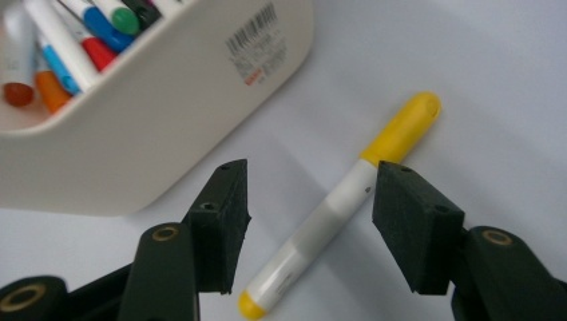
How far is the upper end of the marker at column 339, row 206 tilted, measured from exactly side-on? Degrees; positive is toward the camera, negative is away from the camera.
-5
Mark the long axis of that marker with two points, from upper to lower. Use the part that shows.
column 434, row 94 and column 243, row 316
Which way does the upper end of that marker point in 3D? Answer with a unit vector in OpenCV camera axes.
[0.66, -0.75, 0.06]
